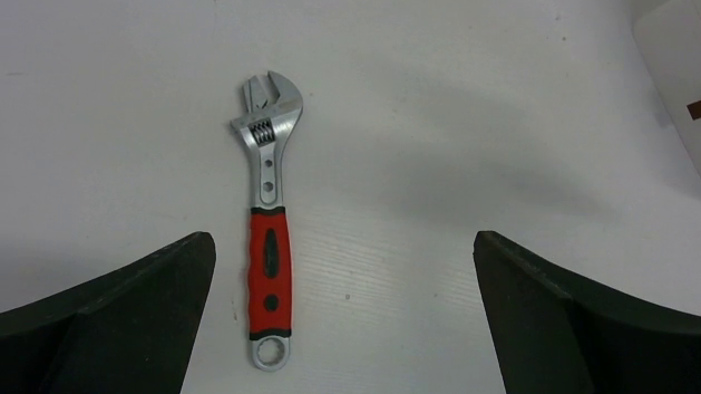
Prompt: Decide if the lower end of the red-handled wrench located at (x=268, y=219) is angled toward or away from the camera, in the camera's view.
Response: Toward.

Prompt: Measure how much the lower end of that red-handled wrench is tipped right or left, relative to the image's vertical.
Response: 2° right.

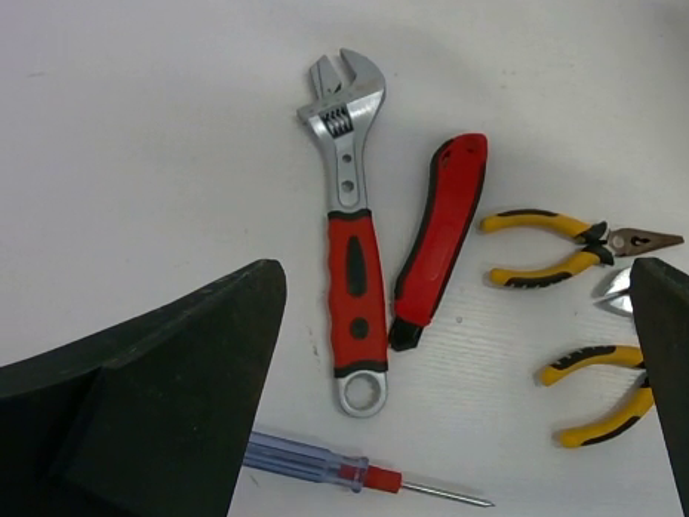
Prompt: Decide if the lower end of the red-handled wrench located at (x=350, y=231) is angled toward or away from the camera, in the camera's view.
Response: Toward.

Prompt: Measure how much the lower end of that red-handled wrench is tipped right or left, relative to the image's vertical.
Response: 5° right.

